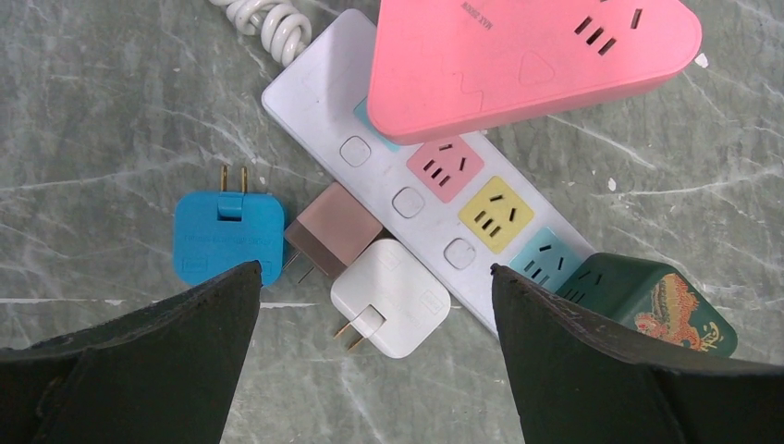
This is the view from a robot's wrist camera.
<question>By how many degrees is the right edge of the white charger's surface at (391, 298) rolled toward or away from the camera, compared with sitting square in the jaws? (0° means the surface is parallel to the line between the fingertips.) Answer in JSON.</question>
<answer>{"direction": "away", "degrees": 3}</answer>
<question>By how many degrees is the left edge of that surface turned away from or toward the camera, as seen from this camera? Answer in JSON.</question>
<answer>{"direction": "toward", "degrees": 3}</answer>
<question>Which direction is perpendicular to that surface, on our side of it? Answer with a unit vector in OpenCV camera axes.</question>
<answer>[0.05, 0.03, -1.00]</answer>
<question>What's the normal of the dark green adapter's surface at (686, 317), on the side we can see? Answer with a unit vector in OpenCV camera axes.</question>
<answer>[0.06, 0.01, -1.00]</answer>
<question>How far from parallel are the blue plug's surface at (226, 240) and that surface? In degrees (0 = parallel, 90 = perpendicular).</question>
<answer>1°</answer>
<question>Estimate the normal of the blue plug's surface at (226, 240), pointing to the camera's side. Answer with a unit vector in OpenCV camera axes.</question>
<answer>[0.06, -0.02, -1.00]</answer>
